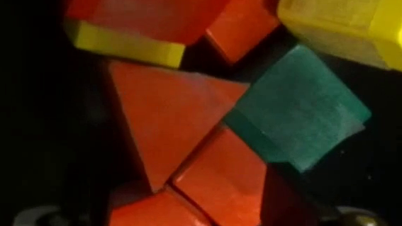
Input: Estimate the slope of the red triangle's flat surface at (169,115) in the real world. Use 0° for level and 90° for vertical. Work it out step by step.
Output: Normal (right, down, forward): (0.33, 0.12, -0.94)
Up: (0.24, 0.34, -0.91)
Result: 14°.
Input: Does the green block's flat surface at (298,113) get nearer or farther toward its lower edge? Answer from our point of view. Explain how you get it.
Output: Normal (right, down, forward): (0.16, 0.32, -0.93)
Result: Farther.
